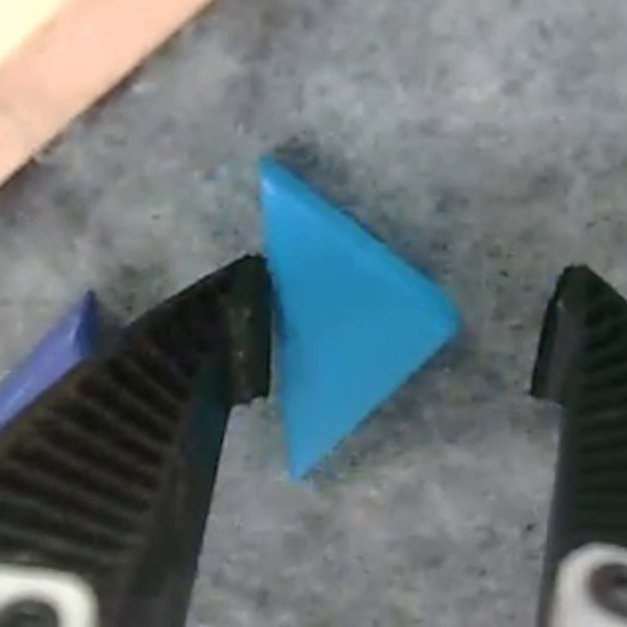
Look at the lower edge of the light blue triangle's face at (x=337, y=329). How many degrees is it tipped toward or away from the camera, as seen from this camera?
away from the camera by 33 degrees
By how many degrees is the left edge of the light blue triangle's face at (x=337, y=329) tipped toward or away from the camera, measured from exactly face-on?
0 degrees
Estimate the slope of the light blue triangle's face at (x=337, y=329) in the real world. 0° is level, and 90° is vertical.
4 degrees
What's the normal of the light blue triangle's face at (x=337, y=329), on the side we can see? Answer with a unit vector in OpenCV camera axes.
x=-0.03, y=0.54, z=-0.84
